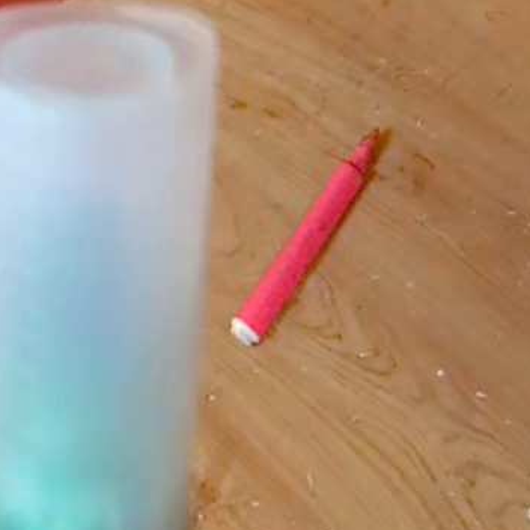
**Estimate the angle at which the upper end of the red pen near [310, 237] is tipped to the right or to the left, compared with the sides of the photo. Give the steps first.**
Ends: upper [380, 131]; lower [240, 342]
Result: right by 34°

